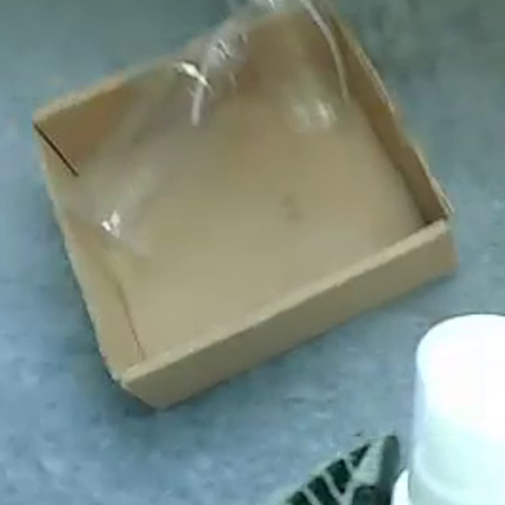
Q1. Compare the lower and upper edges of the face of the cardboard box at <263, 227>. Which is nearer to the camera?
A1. lower

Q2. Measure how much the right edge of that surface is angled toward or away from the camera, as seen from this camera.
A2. toward by 18 degrees

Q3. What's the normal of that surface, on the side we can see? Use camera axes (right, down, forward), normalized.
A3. (-0.29, -0.46, -0.84)

